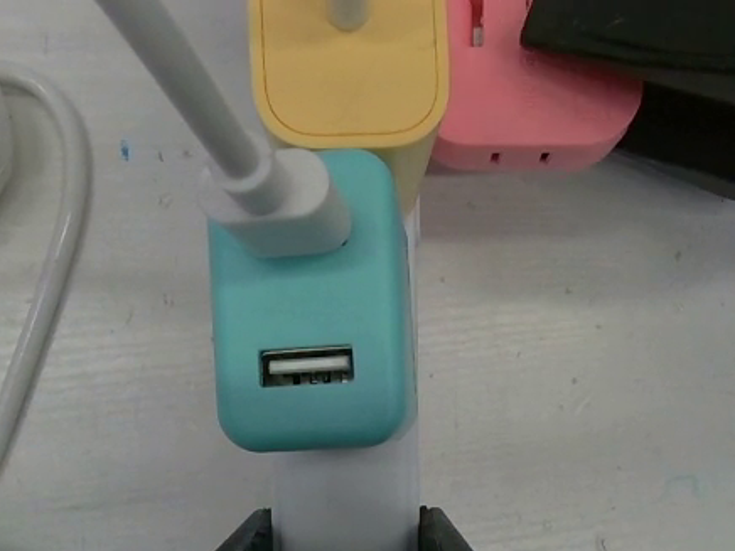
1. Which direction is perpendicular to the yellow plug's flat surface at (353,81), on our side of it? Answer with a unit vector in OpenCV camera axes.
x=-0.02, y=-0.25, z=-0.97
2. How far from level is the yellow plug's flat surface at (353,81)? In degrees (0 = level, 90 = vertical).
9 deg
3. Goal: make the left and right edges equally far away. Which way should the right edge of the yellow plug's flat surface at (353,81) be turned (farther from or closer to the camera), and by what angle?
turn it farther from the camera by 3 deg
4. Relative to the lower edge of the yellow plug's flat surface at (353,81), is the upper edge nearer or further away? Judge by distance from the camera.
further away
